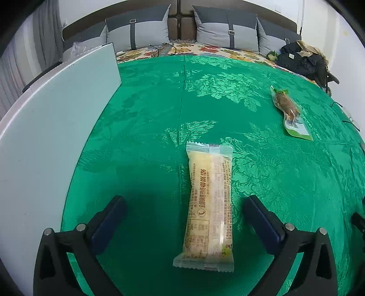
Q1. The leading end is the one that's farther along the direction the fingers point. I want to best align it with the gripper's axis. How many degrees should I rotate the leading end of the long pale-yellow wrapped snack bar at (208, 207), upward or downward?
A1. Turn it 39 degrees downward.

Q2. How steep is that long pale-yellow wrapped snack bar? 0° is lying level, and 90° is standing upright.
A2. 0 degrees.

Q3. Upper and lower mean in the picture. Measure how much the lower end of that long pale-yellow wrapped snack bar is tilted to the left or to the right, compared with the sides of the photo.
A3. 4 degrees to the left.

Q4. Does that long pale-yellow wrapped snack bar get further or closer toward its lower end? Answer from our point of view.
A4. Closer.

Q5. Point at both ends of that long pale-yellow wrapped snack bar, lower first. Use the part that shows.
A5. (202, 271) and (210, 142)

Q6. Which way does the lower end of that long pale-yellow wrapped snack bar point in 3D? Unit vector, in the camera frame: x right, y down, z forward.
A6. x=-0.13, y=0.77, z=-0.62

